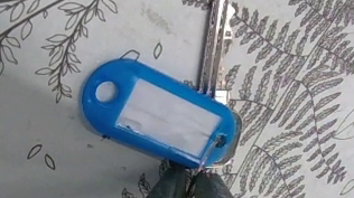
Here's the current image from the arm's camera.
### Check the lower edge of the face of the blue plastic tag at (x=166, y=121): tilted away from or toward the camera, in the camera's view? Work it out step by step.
Normal (right, down, forward): [0.34, 0.33, -0.88]
Result: Away from the camera.

